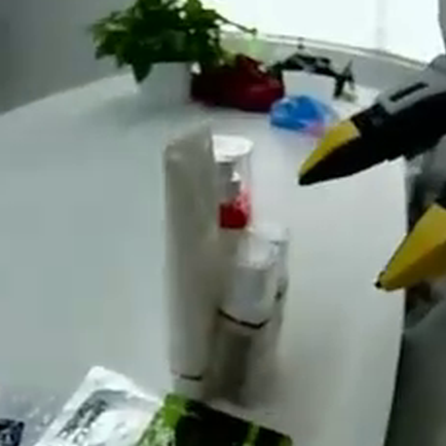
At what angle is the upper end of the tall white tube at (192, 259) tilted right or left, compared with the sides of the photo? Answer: 2° right
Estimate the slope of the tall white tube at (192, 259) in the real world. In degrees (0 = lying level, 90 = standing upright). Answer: 87°
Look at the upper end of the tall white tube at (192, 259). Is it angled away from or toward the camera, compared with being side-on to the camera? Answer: toward the camera
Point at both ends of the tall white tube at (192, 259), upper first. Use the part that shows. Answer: (193, 125) and (186, 394)
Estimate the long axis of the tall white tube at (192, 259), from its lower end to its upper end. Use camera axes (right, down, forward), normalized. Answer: (0.06, -0.90, -0.44)
